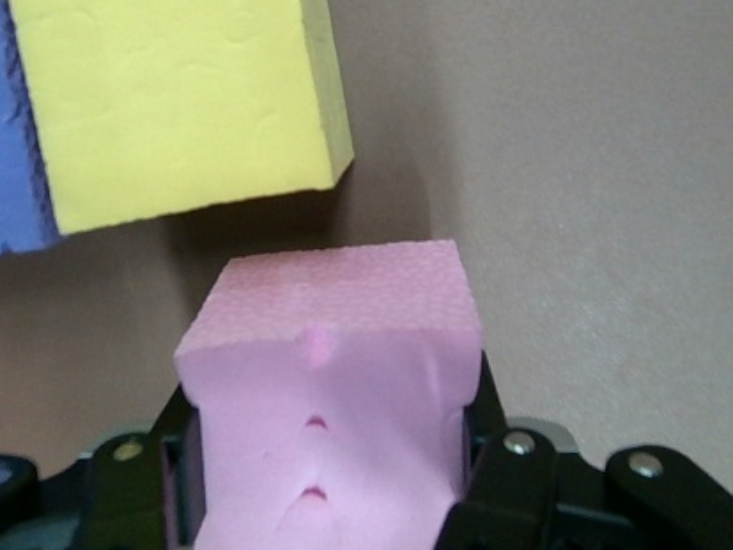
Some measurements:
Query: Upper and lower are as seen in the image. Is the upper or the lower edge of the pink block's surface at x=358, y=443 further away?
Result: lower
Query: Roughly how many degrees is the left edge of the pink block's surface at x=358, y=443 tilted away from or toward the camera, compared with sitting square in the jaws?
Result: 1° away
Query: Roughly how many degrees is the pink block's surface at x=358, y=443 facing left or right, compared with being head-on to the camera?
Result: 3° left
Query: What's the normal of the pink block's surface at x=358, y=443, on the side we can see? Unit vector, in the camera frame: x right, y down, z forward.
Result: [-0.04, 0.30, -0.95]
